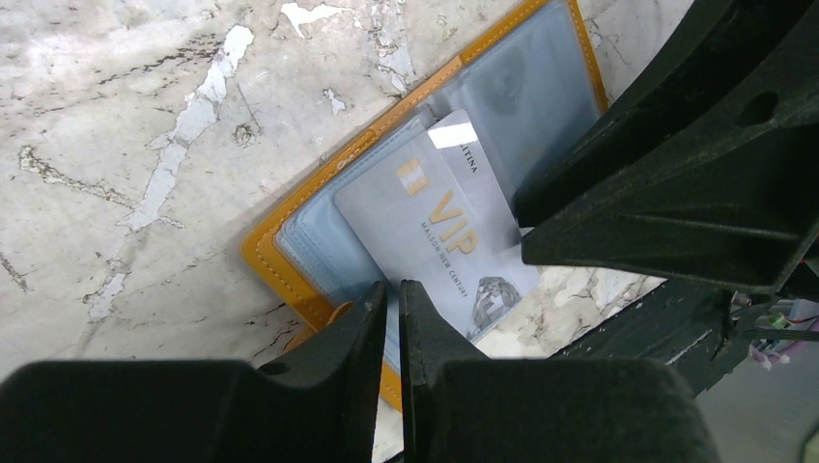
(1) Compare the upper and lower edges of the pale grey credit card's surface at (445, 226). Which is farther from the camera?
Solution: lower
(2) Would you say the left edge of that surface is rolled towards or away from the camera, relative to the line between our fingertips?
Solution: towards
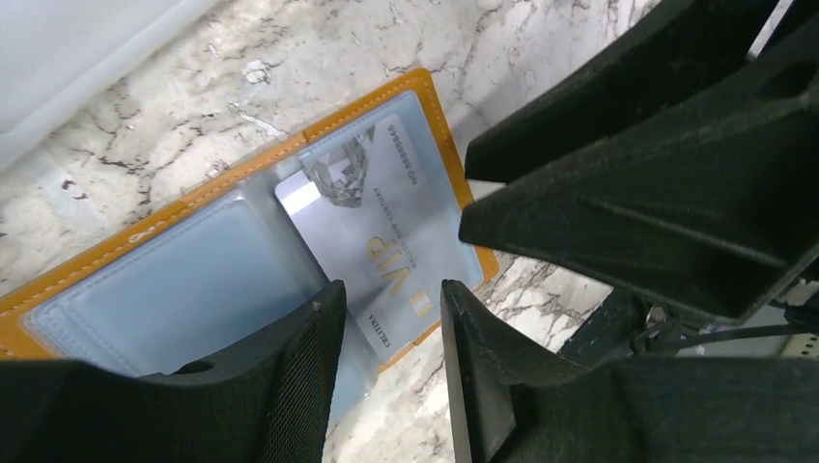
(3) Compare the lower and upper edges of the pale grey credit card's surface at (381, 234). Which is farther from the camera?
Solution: lower
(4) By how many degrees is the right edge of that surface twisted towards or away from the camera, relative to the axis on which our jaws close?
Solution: 33° away
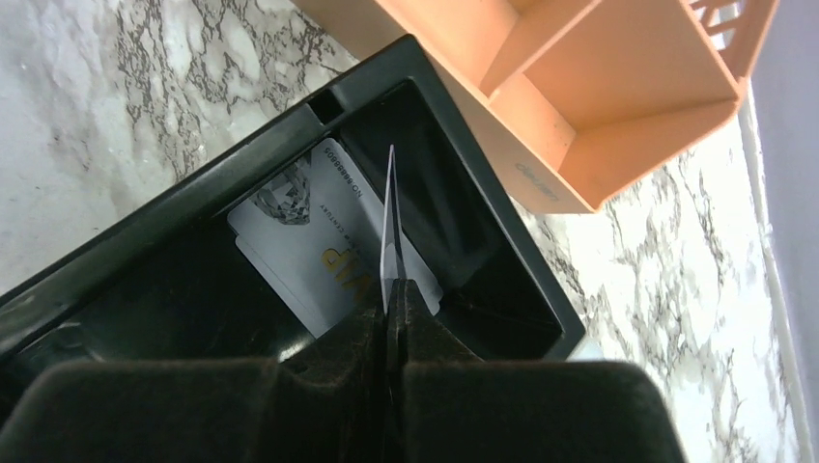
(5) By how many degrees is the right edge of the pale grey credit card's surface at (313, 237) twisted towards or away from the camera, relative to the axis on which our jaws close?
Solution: 28° away
